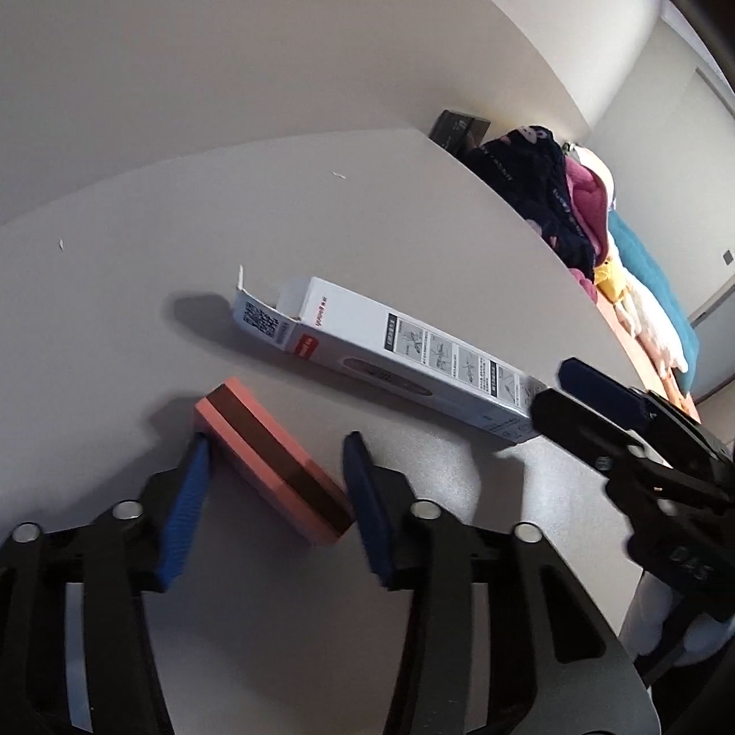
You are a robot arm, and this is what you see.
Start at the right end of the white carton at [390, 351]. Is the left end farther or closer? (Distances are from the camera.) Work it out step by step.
Ends: left [231, 290]; right [542, 420]
Axis, right to left (right, down, forward): (-0.90, -0.35, -0.26)
Result: closer

